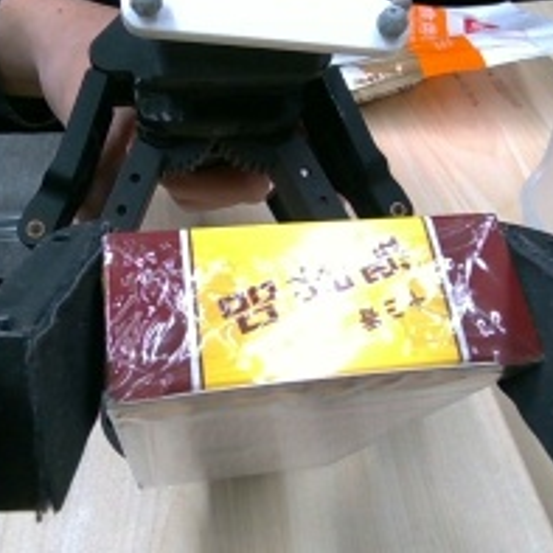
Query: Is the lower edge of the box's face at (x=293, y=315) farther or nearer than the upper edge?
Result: nearer
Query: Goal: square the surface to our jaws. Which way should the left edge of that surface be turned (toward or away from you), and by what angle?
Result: turn it 4 deg away from me
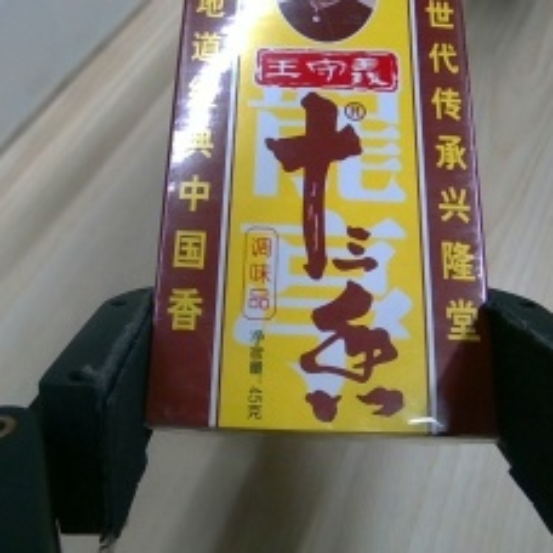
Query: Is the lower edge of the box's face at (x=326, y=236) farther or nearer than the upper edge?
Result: nearer
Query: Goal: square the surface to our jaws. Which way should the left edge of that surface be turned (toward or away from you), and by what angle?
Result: 0 deg
